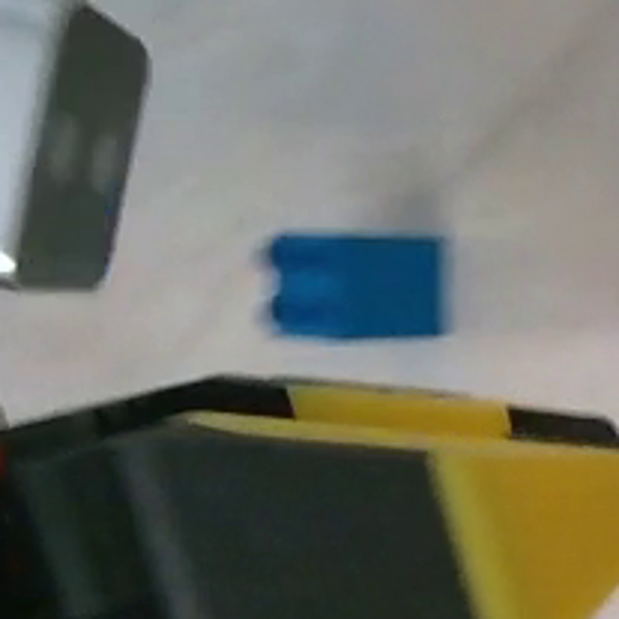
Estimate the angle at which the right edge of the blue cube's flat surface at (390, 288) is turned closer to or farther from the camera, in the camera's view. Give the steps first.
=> Normal (right, down, forward): [0.54, 0.05, -0.84]
Result: Farther by 36°.
